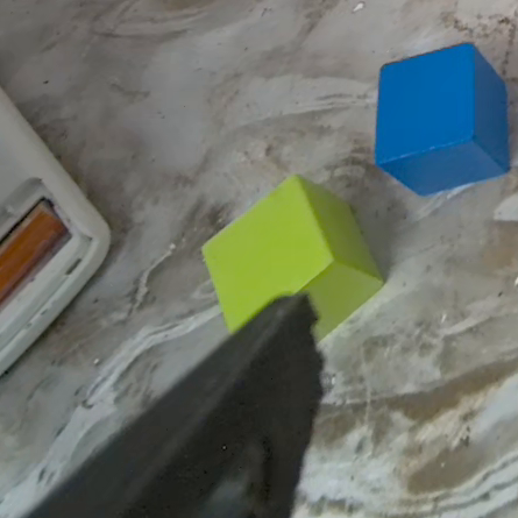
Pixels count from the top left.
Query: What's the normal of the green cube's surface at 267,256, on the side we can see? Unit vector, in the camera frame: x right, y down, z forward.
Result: (-0.55, -0.27, -0.79)
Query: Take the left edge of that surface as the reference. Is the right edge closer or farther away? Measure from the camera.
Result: Closer
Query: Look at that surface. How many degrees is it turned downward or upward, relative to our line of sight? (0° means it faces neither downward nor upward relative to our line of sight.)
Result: Up by 19 degrees
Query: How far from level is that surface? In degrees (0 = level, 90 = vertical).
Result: 0 degrees
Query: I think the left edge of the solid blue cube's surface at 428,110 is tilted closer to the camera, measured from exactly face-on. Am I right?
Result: No
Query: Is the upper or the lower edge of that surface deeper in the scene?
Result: Upper
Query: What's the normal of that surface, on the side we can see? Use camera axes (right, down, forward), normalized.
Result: (-0.55, -0.27, -0.79)
